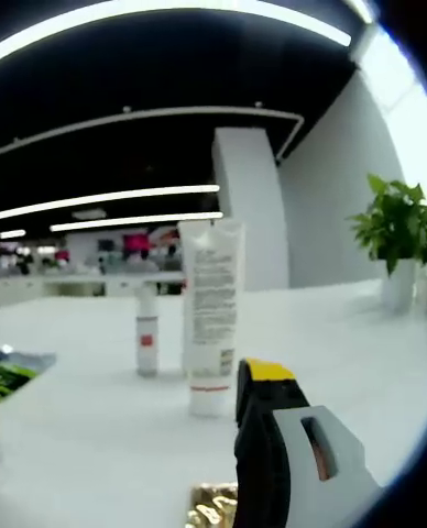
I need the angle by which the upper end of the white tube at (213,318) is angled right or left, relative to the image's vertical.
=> 2 degrees right
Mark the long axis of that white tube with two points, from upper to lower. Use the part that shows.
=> (210,220) and (203,415)
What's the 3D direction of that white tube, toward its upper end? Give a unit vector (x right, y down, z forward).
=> (-0.04, -1.00, 0.03)
